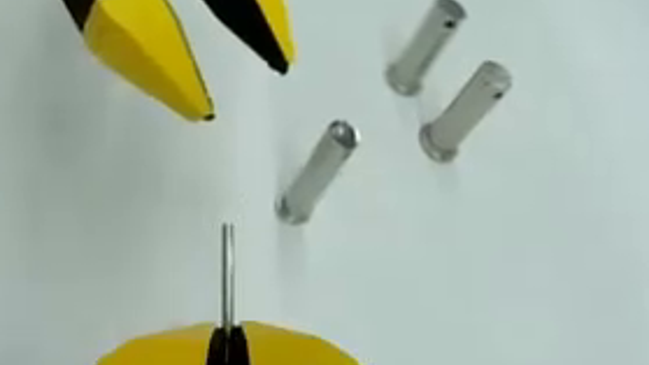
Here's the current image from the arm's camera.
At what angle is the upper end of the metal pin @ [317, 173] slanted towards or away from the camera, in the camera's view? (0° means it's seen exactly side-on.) 54 degrees towards the camera
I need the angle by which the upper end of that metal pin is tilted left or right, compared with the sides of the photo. 33 degrees right
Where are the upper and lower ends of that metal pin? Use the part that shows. [348, 124] and [284, 222]
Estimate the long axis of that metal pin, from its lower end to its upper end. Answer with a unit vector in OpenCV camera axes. [0.34, -0.49, -0.80]
